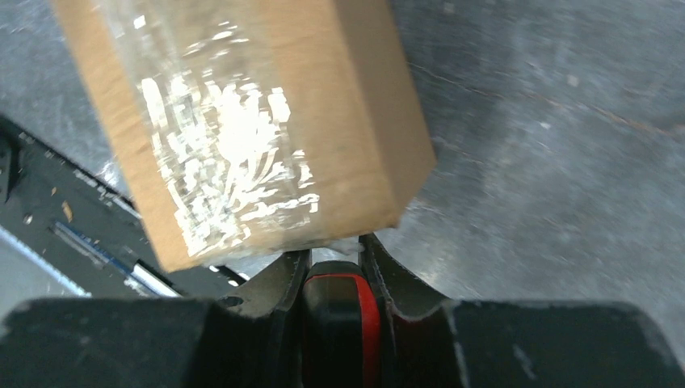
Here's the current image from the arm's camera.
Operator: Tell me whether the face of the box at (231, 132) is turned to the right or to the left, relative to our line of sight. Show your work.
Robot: Normal (right, down, forward): x=-0.30, y=0.24, z=-0.93
Result: left
